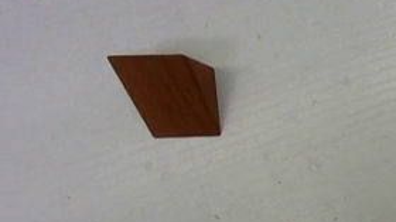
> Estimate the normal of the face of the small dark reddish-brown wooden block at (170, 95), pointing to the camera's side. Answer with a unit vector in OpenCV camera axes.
[-0.21, 0.60, -0.77]
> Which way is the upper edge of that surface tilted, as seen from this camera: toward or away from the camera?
Toward the camera
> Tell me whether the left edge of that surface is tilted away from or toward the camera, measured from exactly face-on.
Away from the camera
